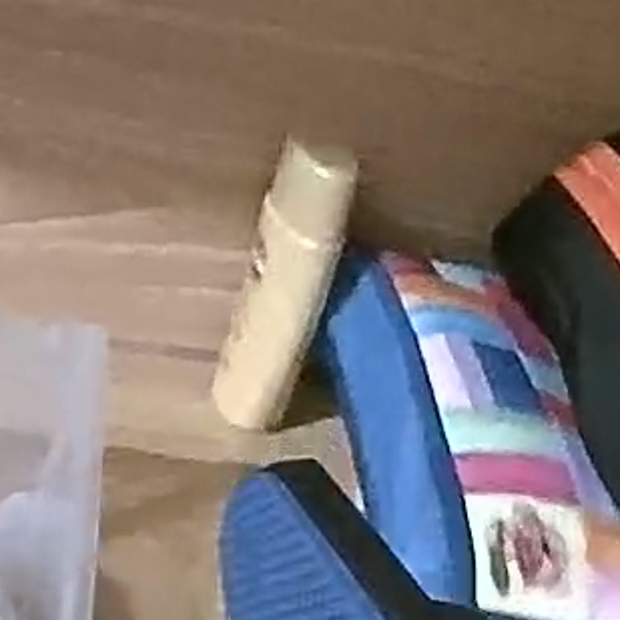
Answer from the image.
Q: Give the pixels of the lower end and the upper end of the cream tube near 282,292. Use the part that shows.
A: 236,439 and 321,143
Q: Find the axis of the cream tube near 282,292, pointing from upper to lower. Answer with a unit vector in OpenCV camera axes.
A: (-0.26, 0.85, 0.46)
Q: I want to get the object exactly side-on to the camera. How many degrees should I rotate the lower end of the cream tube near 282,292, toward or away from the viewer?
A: turn it 27 deg toward the viewer
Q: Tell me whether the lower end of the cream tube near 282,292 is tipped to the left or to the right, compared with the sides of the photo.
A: left
